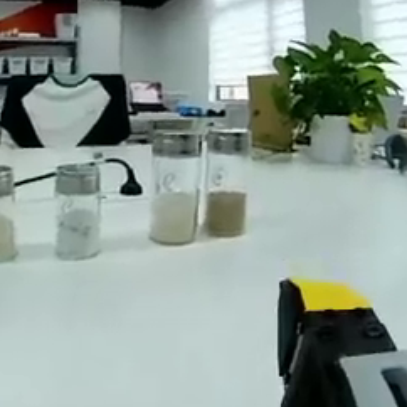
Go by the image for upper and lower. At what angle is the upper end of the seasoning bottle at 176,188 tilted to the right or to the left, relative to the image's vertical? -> right by 2 degrees
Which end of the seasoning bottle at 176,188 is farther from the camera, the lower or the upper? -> lower
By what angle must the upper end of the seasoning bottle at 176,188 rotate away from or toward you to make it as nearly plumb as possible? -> 0 degrees
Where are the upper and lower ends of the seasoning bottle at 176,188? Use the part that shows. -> 177,131 and 173,244
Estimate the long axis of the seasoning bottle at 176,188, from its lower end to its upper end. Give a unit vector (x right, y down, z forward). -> (0.04, -0.96, -0.29)
